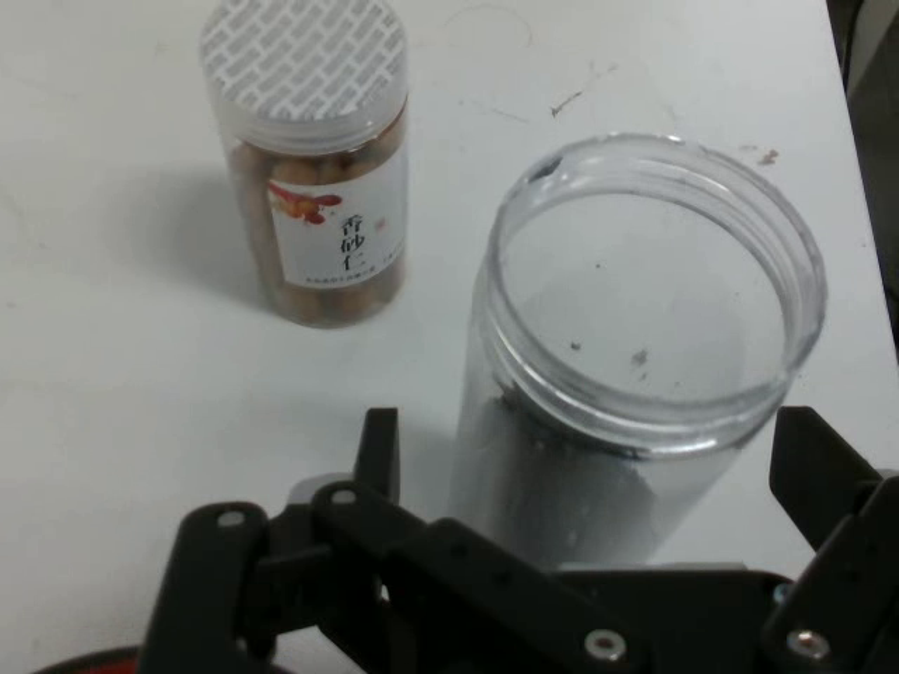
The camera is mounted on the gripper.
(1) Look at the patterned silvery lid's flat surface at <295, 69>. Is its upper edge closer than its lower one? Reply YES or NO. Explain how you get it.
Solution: Normal (right, down, forward): x=0.05, y=-0.48, z=-0.87
Result: NO
